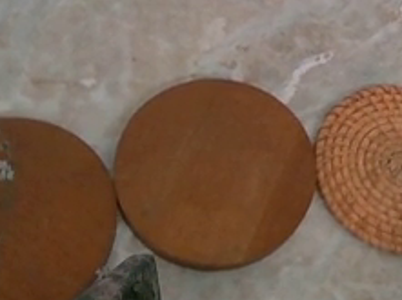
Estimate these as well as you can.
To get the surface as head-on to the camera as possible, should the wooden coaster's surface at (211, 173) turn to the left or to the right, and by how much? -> Turn it to the left by 6 degrees.
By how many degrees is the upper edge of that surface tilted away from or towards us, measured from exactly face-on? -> Away from us by 24 degrees.
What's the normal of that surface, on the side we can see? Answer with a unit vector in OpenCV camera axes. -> x=0.08, y=-0.43, z=-0.90
